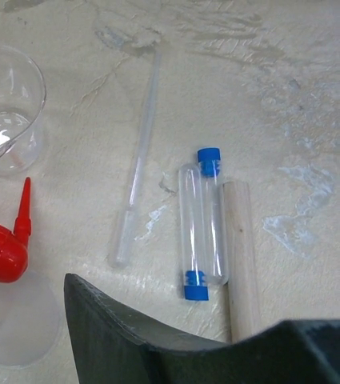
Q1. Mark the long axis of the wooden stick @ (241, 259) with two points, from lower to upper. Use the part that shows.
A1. (247, 344) and (236, 181)

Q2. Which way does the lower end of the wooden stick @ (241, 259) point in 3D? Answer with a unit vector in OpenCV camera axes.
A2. [0.03, 0.98, -0.22]

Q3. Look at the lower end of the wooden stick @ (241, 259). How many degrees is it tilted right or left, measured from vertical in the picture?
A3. Right by 4 deg

